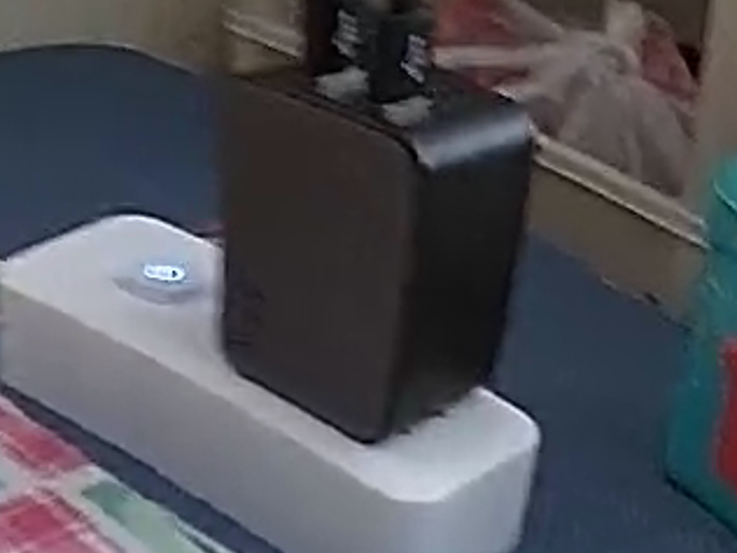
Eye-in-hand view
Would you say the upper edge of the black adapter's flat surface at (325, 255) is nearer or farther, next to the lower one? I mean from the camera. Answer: nearer
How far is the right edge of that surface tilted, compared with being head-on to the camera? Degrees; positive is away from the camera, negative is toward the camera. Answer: -37
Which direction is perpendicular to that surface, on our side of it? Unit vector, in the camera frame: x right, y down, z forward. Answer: x=-0.55, y=0.33, z=-0.76
